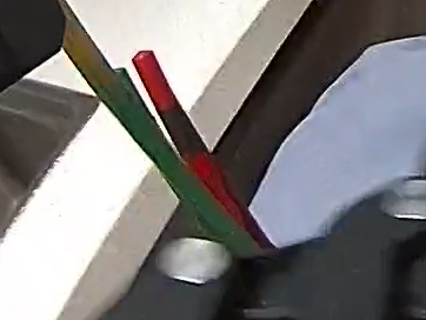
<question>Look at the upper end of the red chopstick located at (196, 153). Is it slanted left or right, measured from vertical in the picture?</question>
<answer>Left</answer>
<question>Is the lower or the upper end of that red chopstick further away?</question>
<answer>The lower end</answer>
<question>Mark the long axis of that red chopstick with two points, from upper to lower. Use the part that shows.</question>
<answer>(135, 53) and (264, 249)</answer>
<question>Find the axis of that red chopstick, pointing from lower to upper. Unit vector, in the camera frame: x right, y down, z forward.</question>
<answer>x=-0.51, y=-0.78, z=-0.35</answer>
